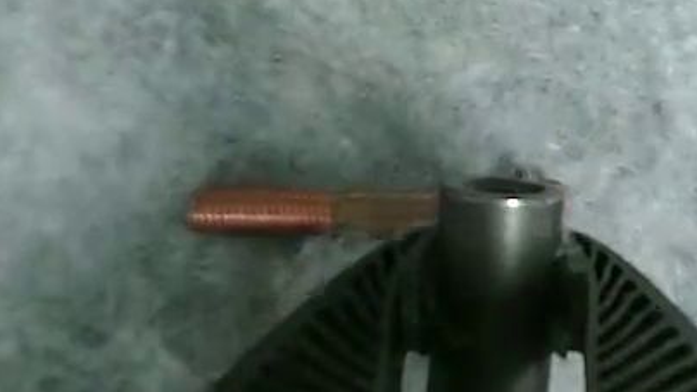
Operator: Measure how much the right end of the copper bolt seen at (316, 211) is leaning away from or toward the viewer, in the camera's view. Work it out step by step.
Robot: Ends: right (435, 214); left (187, 209)
Axis, left to right (right, down, forward): [1.00, 0.04, 0.03]
Result: 0°
